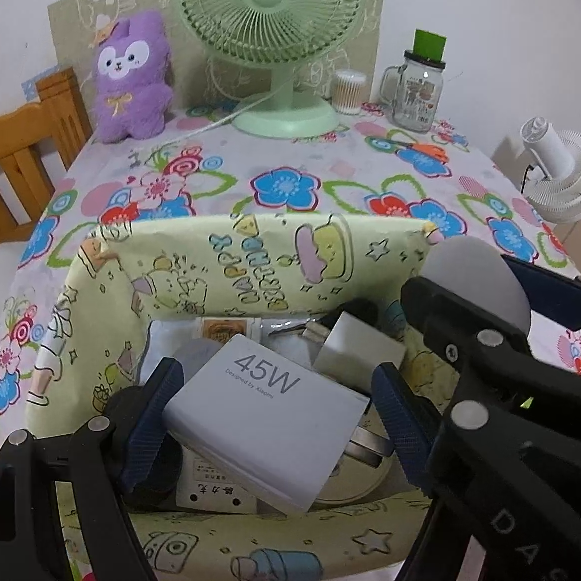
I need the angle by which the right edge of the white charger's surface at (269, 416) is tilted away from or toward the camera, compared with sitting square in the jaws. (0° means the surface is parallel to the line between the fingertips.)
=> Away by 2 degrees.
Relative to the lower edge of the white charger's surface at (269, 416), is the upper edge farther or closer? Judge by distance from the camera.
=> Farther.
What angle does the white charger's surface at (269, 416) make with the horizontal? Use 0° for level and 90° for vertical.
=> 8 degrees.
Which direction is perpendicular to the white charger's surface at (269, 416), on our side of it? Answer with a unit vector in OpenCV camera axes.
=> [0.08, -0.67, -0.73]
